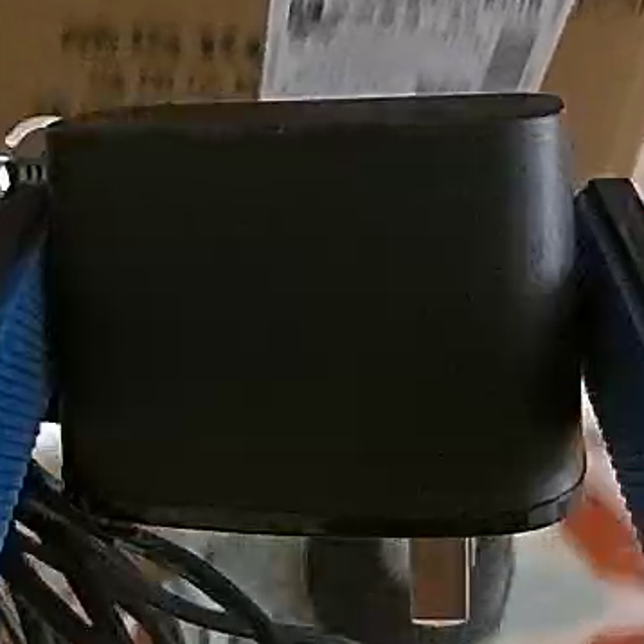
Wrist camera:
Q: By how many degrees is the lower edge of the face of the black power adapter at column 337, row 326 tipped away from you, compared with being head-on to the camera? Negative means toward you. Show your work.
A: Normal (right, down, forward): x=-0.11, y=0.13, z=-0.99
Result: 8
